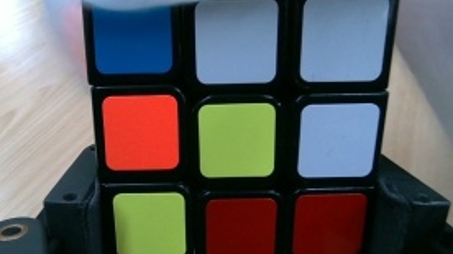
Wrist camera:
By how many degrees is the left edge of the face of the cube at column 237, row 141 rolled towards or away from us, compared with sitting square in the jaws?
1° away from us.
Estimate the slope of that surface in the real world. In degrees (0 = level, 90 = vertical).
63°.
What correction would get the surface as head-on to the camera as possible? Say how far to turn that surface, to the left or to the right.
Turn it 6° to the left.
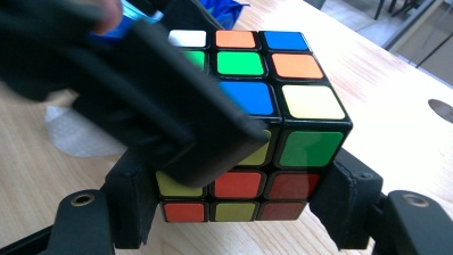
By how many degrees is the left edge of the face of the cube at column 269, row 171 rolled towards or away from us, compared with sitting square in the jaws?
2° towards us.
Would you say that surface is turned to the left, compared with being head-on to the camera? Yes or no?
No.
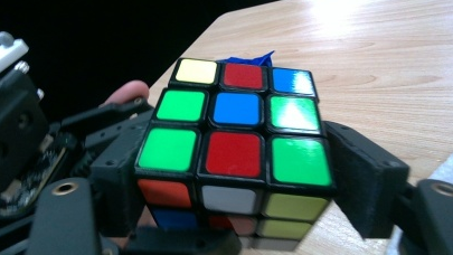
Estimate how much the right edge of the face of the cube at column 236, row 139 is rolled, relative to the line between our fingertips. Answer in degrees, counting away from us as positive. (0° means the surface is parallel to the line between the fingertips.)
1
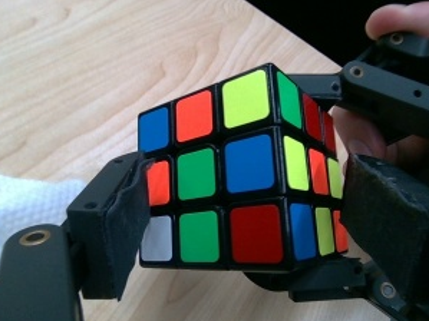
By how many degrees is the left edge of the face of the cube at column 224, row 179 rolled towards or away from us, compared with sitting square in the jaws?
34° away from us.
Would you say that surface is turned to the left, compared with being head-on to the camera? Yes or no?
Yes.
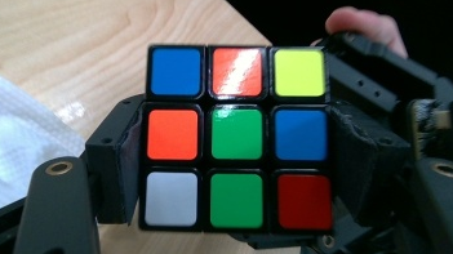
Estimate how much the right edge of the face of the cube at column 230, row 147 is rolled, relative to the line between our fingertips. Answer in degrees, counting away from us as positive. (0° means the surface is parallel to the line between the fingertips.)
-2
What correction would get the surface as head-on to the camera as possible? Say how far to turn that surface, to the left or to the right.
Turn it 4° to the left.
